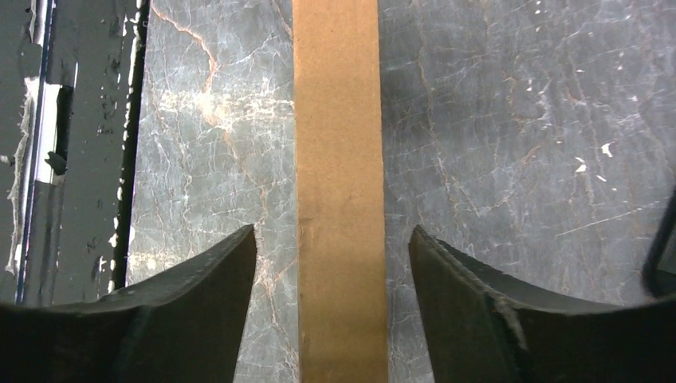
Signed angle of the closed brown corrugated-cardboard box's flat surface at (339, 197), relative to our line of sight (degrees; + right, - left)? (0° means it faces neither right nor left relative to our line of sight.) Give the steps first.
Normal (right, down, forward): [0.06, -0.05, -1.00]
Result: 4
